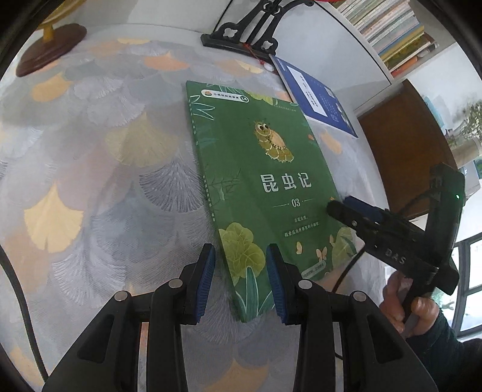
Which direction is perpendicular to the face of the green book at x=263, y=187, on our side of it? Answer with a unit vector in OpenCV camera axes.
x=0.45, y=-0.31, z=-0.84
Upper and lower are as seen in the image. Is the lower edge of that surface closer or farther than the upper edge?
Closer.
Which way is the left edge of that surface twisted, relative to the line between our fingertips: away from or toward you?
Toward me.
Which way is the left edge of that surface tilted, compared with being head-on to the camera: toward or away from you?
Toward me.
